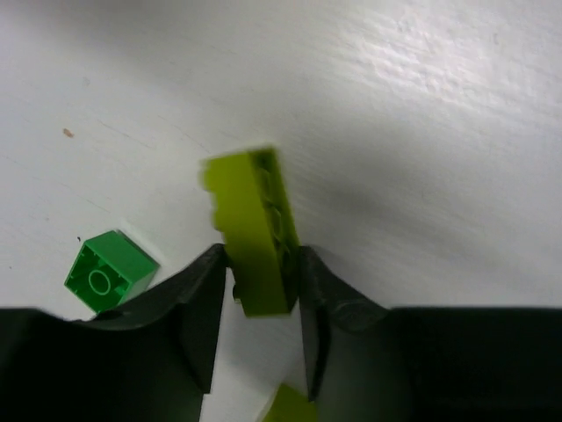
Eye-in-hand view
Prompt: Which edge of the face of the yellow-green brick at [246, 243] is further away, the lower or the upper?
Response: Lower

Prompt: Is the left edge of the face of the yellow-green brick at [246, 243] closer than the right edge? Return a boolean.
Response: False

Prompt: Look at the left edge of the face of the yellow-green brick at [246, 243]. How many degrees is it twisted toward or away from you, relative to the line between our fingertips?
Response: 7° away

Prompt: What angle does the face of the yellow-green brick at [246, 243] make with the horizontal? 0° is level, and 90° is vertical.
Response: 9°

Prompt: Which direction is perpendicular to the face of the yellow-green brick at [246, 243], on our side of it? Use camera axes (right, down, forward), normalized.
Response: x=-0.11, y=0.24, z=-0.96

